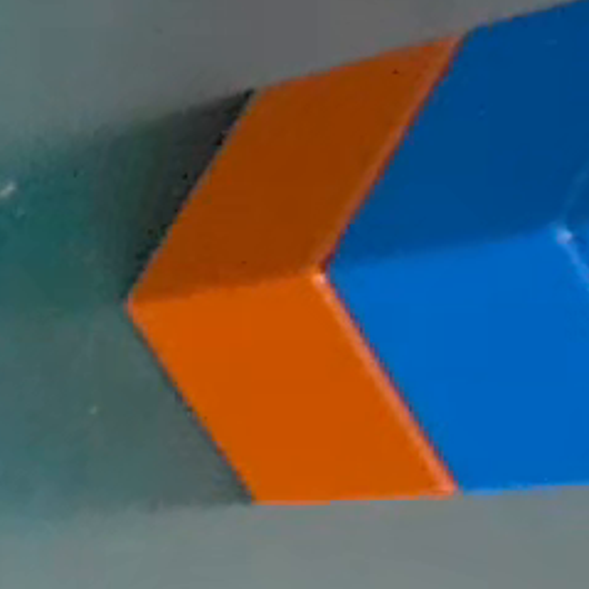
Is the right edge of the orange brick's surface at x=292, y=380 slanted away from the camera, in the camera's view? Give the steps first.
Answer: Normal (right, down, forward): (-0.43, 0.65, -0.63)
Result: Nope
